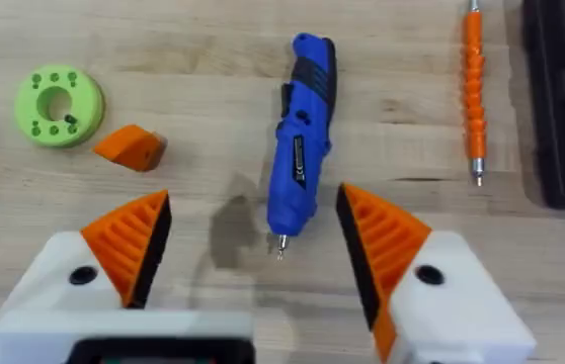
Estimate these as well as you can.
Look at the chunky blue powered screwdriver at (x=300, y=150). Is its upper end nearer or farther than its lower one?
Farther.
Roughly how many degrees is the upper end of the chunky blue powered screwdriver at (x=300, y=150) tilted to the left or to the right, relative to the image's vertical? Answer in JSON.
{"direction": "right", "degrees": 11}
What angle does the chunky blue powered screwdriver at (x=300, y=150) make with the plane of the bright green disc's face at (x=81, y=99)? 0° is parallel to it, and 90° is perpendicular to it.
3°.
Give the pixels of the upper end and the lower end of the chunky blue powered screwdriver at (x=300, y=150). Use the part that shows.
(x=321, y=35) and (x=280, y=259)
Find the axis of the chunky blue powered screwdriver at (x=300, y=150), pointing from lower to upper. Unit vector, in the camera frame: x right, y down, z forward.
(0.18, -0.97, 0.15)
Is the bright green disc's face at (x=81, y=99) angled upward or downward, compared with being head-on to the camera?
Up.
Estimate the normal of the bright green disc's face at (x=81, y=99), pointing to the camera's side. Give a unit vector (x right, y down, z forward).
(0.07, -0.09, -0.99)
